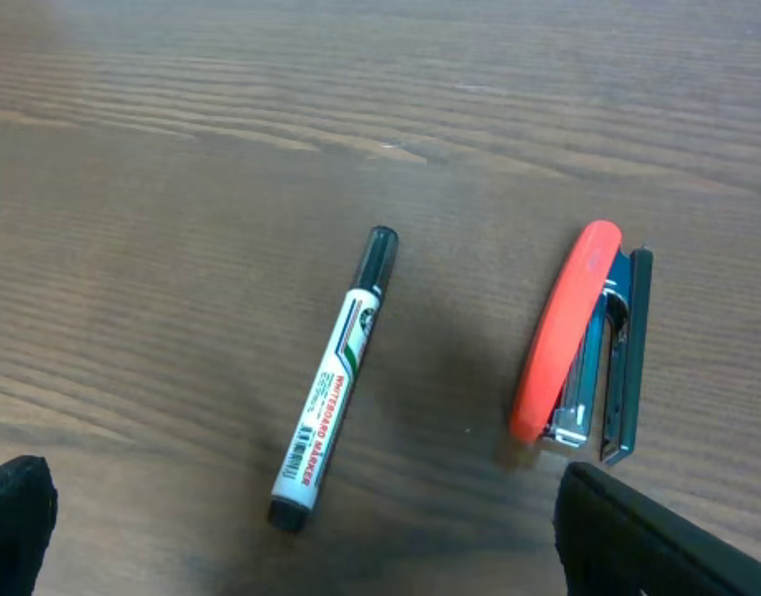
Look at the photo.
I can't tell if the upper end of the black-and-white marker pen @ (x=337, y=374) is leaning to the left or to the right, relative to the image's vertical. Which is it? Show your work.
Ends: upper (x=389, y=228); lower (x=282, y=528)
Result: Right
